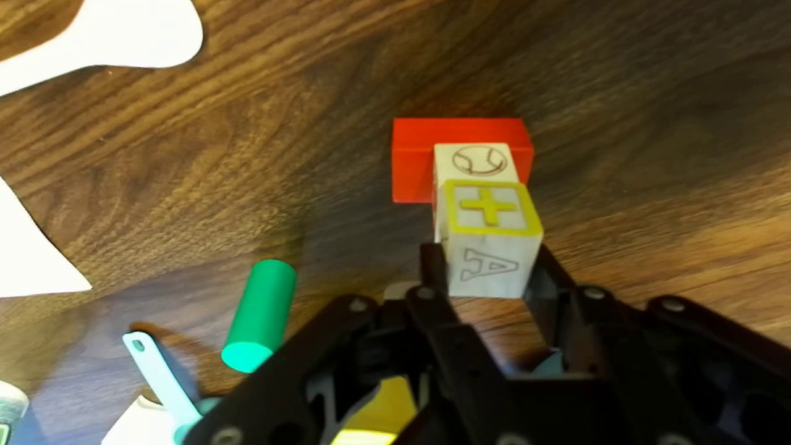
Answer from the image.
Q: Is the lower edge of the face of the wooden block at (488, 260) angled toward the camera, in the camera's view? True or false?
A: false
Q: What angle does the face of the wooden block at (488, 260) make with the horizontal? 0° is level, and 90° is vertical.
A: 2 degrees
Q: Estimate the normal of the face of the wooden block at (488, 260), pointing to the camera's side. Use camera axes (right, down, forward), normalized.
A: (-0.04, 0.63, -0.78)
